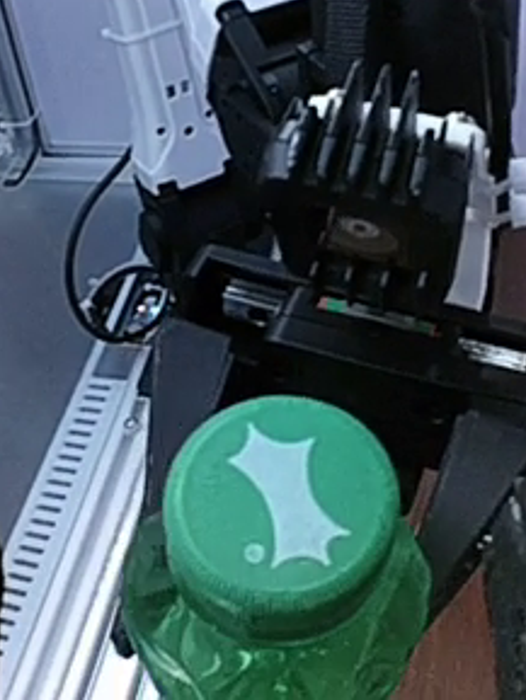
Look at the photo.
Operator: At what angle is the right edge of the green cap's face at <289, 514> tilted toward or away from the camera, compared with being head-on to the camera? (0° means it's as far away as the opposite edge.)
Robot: 0 deg
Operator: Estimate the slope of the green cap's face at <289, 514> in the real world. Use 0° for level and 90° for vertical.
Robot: 12 deg
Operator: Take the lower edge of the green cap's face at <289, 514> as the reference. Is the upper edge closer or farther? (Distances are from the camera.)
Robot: farther
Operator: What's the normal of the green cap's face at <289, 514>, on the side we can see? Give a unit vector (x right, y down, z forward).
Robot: (-0.02, -0.48, -0.88)
